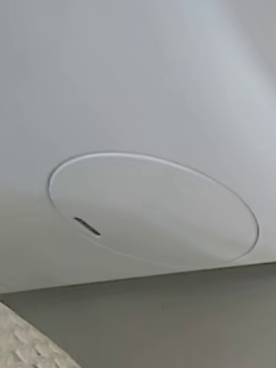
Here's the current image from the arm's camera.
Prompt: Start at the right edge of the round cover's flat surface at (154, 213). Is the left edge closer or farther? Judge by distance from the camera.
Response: Farther.

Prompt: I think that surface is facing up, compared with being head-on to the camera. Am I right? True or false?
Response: False.

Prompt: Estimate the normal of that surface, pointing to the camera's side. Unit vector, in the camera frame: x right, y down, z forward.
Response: x=-0.23, y=0.83, z=-0.52

